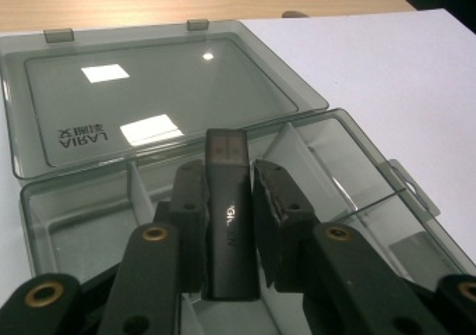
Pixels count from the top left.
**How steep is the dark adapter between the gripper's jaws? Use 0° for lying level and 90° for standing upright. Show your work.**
Ends: lower (x=233, y=301); upper (x=227, y=130)
Axis, upper to lower (right, down, forward): x=0.05, y=0.79, z=-0.61
Up: x=0.32, y=-0.52, z=-0.79
Result: 5 deg.

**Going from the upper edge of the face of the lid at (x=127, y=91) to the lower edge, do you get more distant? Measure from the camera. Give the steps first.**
Normal (right, down, forward): x=0.31, y=-0.51, z=-0.80
Result: No.

